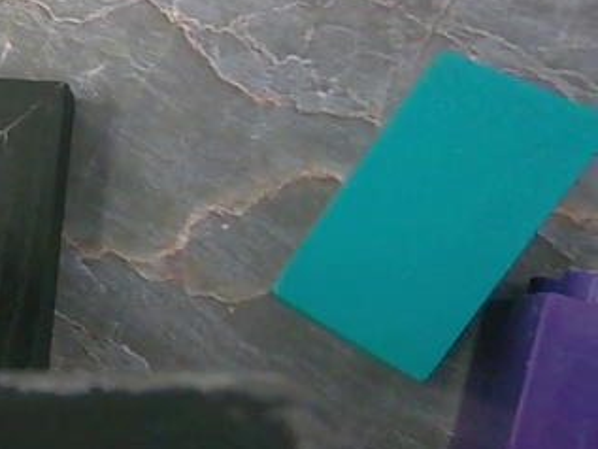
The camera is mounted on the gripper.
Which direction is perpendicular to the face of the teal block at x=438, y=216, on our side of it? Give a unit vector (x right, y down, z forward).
(0.02, -0.14, -0.99)

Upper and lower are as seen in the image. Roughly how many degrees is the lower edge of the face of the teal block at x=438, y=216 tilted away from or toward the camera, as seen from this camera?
9 degrees toward

